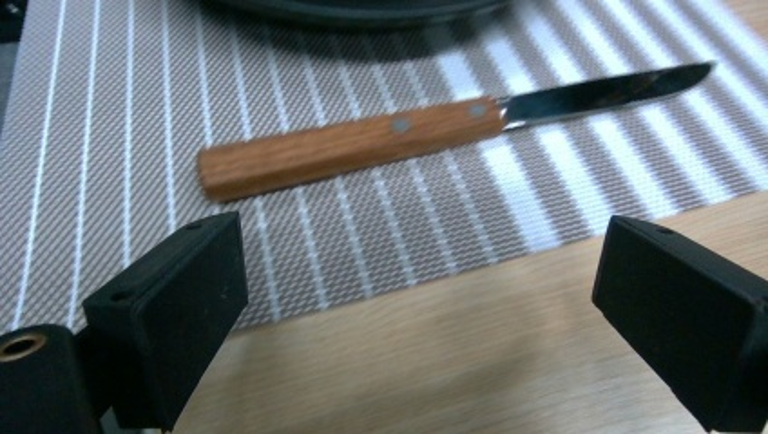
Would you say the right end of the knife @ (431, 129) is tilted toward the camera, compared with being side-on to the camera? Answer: No
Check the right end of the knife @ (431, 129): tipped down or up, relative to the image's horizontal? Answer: Up
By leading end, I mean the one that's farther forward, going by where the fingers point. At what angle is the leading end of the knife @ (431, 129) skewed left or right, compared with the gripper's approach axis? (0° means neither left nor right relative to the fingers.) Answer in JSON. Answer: {"direction": "right", "degrees": 69}
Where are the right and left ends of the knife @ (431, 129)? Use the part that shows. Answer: (712, 69) and (200, 179)
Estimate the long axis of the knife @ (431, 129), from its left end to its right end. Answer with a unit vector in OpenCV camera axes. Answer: [0.92, -0.26, 0.29]
